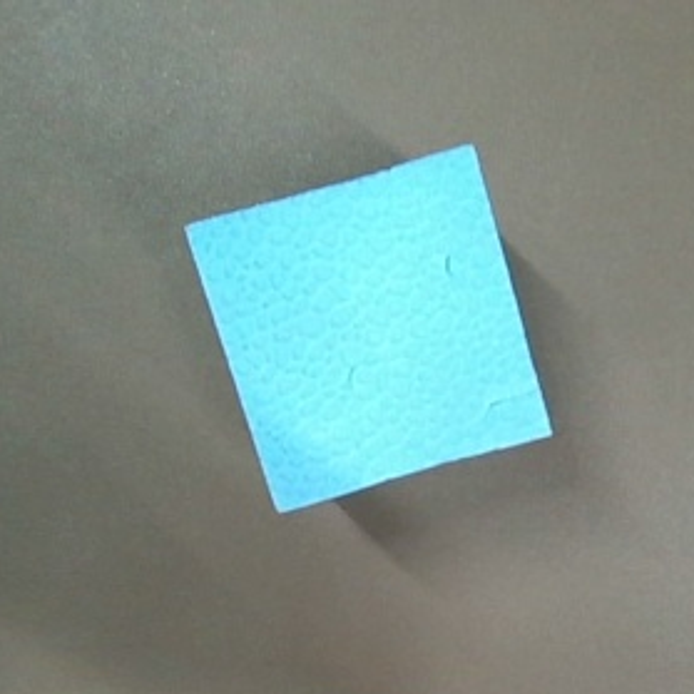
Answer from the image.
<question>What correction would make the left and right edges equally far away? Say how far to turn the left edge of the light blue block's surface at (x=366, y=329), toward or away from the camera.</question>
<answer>turn it 5° toward the camera</answer>
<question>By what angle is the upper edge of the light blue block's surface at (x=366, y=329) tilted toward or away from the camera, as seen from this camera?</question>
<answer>4° away from the camera</answer>
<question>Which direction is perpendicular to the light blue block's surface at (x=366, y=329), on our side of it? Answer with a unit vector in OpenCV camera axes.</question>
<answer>[-0.11, -0.05, -0.99]</answer>
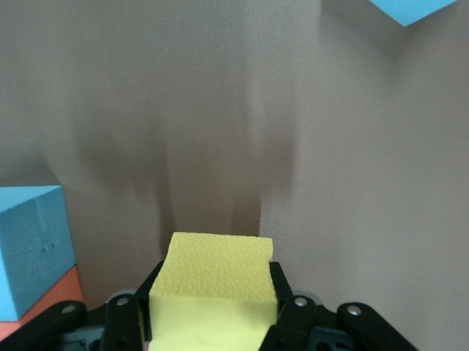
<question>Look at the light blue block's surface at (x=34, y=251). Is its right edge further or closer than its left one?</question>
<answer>further</answer>
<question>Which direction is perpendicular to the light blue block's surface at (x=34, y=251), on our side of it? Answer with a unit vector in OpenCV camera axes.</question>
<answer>[1.00, -0.04, 0.00]</answer>
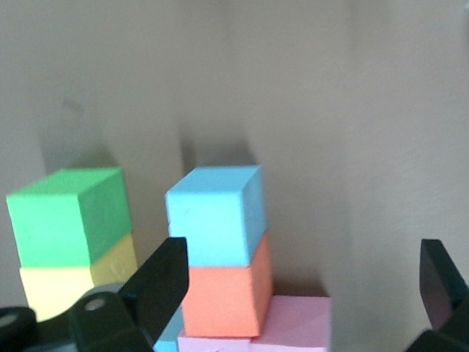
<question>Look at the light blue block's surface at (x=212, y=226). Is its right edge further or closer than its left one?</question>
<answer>closer</answer>
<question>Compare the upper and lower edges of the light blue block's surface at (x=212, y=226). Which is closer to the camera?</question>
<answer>the upper edge</answer>
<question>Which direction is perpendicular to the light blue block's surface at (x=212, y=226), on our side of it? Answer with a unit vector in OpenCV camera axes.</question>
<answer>[-0.29, 0.32, -0.90]</answer>
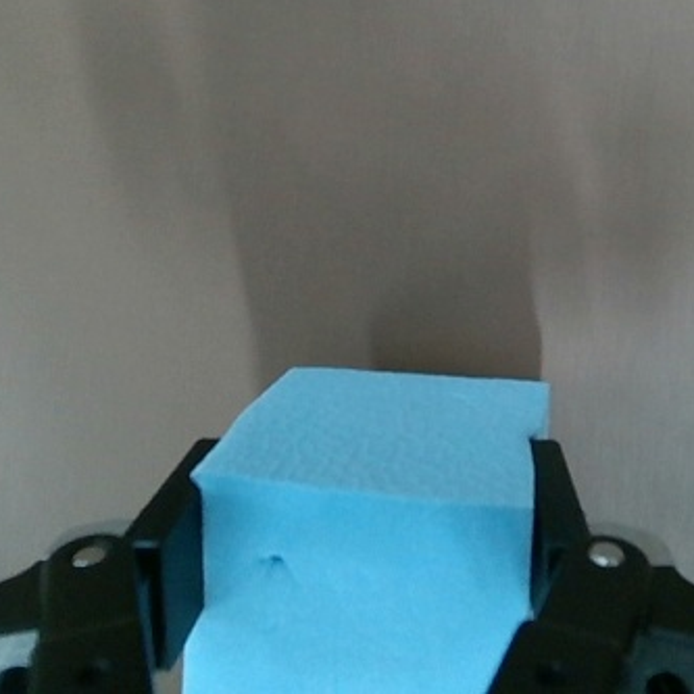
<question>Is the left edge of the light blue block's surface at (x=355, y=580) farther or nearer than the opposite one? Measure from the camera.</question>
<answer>farther</answer>
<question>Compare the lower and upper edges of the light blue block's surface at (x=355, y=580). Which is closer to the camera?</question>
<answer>the upper edge</answer>
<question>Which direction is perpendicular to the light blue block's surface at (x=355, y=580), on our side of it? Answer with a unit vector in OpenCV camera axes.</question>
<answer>[-0.27, 0.27, -0.92]</answer>
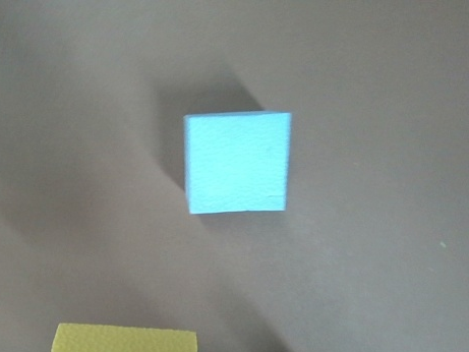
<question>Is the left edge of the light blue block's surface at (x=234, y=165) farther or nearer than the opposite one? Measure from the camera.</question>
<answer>nearer</answer>
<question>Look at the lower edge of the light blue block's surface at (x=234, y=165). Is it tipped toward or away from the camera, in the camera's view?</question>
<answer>away from the camera</answer>
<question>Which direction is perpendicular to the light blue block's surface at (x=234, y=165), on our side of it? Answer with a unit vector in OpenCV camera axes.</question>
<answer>[0.17, 0.17, -0.97]</answer>
